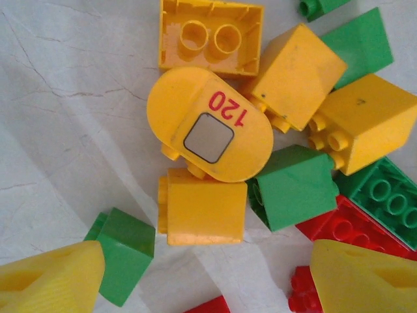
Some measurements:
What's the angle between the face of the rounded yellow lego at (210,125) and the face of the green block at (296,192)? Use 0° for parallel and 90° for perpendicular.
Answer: 1°
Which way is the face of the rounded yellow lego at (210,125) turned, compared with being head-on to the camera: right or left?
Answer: right
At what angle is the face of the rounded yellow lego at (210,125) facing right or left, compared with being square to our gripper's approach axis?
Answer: 8° right
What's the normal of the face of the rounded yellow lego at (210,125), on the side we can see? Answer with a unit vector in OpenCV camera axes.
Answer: x=0.16, y=0.19, z=-0.97
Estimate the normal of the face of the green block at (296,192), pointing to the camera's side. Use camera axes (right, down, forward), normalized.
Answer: x=0.15, y=0.18, z=-0.97
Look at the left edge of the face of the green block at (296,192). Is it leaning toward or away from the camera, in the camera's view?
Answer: toward
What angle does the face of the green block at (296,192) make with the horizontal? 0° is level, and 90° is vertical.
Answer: 1°
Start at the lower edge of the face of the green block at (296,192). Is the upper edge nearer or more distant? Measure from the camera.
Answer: nearer
